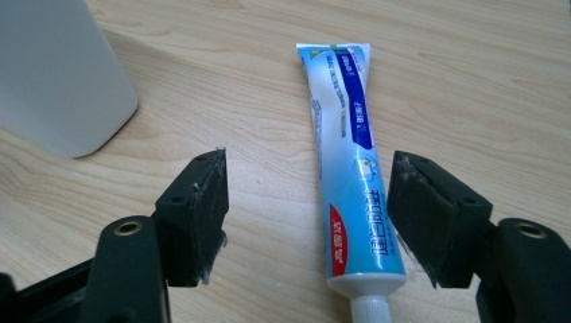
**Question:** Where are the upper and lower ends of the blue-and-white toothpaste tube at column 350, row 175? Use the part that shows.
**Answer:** column 332, row 37 and column 369, row 322

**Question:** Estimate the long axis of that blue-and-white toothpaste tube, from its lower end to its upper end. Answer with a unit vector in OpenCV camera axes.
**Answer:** [0.01, -0.84, 0.54]

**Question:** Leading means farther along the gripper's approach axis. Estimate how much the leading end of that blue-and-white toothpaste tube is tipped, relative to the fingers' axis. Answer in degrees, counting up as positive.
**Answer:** 39

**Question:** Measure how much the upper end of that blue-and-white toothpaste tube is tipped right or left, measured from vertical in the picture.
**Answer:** 7° left.

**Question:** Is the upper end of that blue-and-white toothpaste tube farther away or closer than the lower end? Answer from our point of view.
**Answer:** Farther away.

